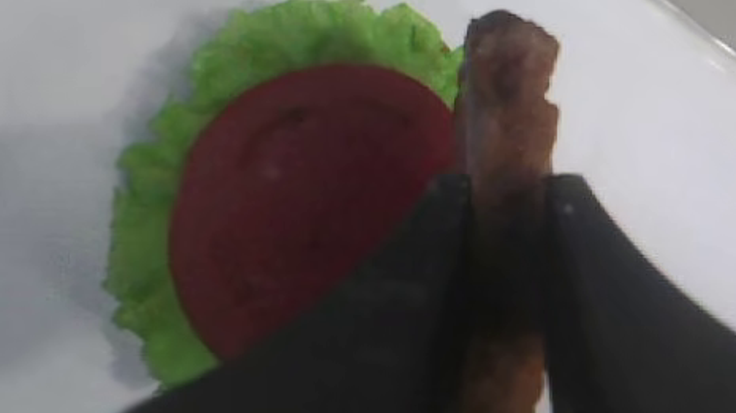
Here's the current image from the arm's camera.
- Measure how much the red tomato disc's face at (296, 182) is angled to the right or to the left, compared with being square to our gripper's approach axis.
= Right by 23 degrees.
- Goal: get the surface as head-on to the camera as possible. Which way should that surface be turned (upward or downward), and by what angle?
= Turn it down by 2 degrees.
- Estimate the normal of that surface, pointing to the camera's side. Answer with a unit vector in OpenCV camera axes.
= x=0.18, y=0.00, z=-0.98
